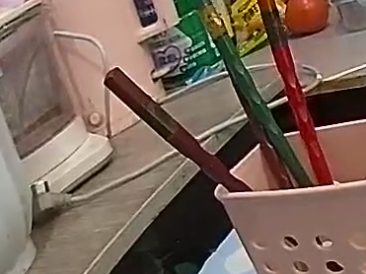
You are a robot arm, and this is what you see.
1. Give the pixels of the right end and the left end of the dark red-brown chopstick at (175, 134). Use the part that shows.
(246, 195) and (106, 72)
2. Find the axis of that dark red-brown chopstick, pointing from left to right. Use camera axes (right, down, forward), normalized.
(0.73, 0.60, 0.33)
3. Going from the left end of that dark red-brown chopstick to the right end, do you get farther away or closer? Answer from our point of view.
Farther away
